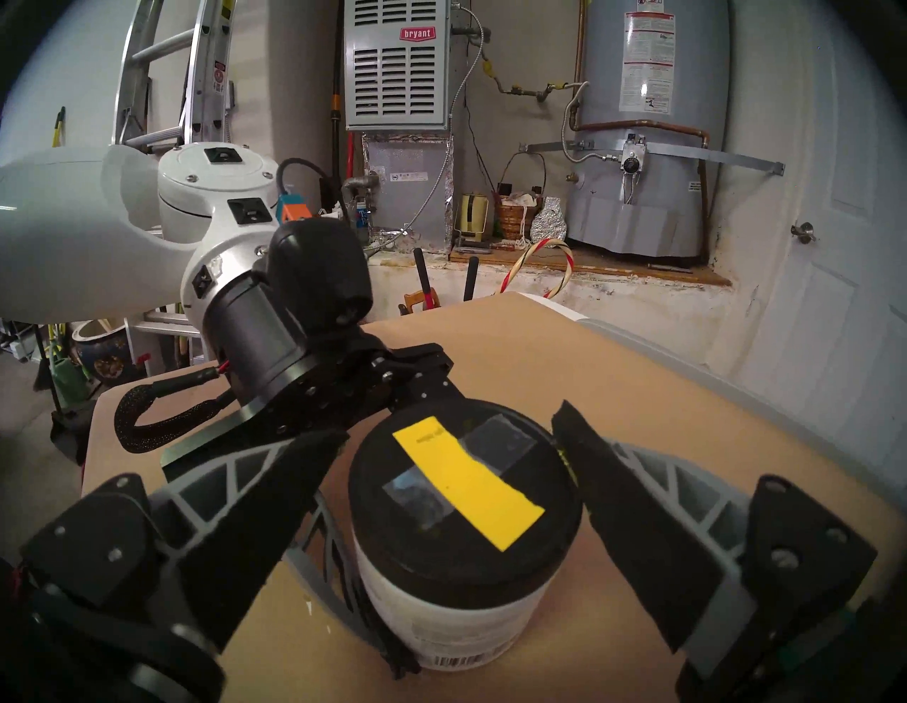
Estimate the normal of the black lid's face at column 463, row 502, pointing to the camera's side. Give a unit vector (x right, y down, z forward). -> (0.08, -0.80, -0.60)
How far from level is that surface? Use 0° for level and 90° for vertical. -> 6°
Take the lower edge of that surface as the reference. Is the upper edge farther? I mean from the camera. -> Yes
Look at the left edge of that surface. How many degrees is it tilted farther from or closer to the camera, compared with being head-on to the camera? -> 7° closer
